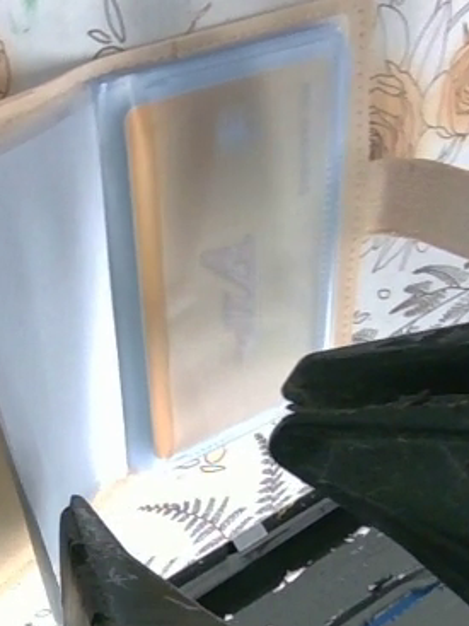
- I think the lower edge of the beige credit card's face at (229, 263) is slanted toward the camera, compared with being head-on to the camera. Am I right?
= no
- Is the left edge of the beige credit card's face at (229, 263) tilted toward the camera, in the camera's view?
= yes
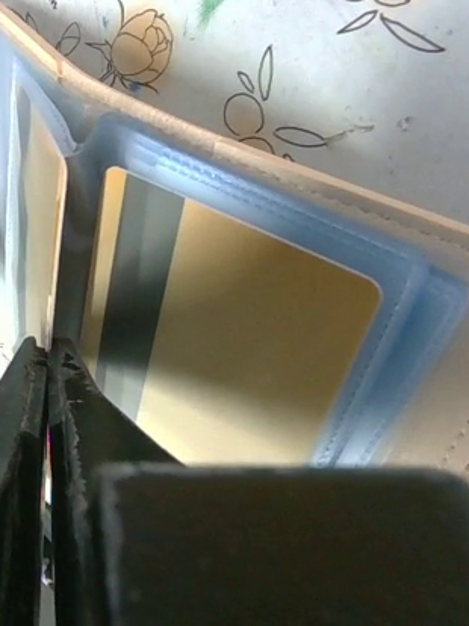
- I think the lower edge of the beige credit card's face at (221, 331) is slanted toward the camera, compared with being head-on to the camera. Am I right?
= no
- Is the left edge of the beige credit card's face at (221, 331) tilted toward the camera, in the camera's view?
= no
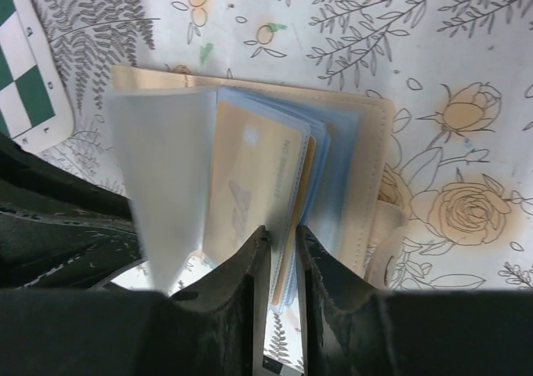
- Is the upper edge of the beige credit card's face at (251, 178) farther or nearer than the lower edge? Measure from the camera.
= nearer
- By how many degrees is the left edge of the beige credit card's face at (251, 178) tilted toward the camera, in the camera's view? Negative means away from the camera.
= -41
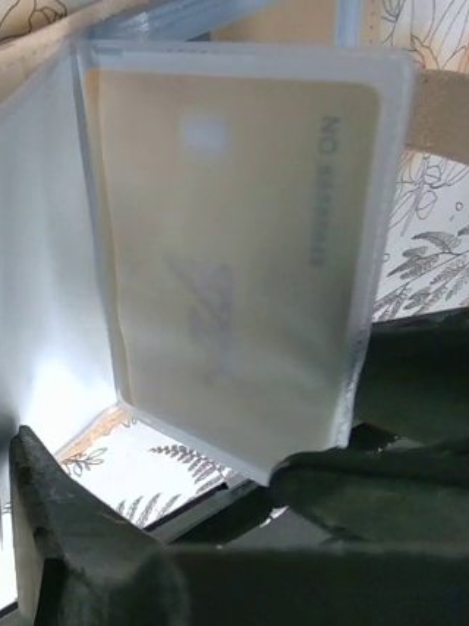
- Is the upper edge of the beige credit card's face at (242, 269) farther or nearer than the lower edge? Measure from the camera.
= nearer
